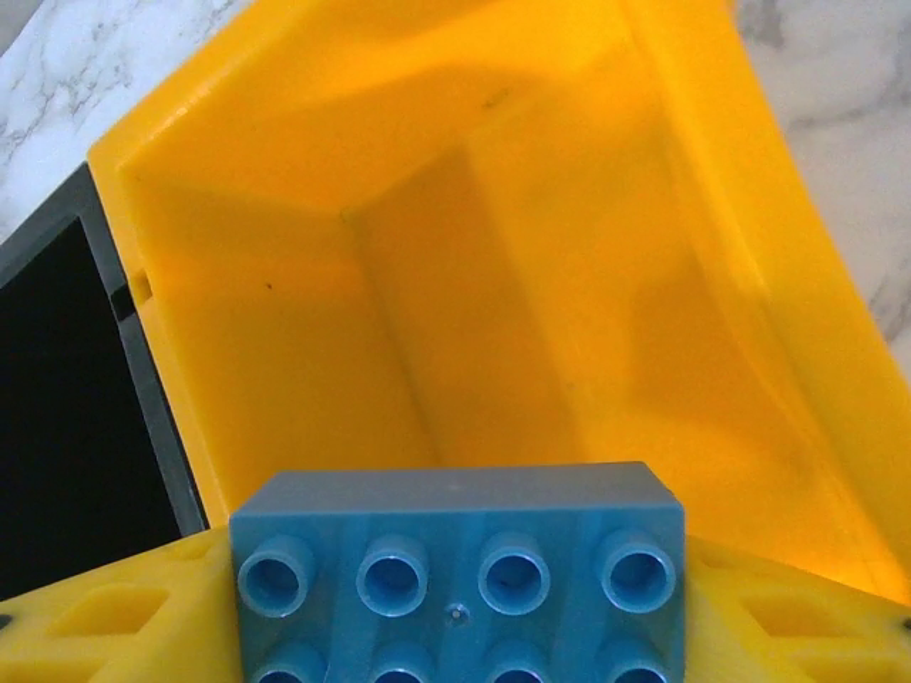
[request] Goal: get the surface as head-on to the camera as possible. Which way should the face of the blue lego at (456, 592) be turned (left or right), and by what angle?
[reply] Turn it right by 3°.
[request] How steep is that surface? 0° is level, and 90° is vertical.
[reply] 25°.
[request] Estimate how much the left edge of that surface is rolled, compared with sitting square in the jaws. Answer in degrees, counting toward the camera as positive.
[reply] -2
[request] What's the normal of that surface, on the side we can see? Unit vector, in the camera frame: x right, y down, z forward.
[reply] x=-0.05, y=0.07, z=-1.00
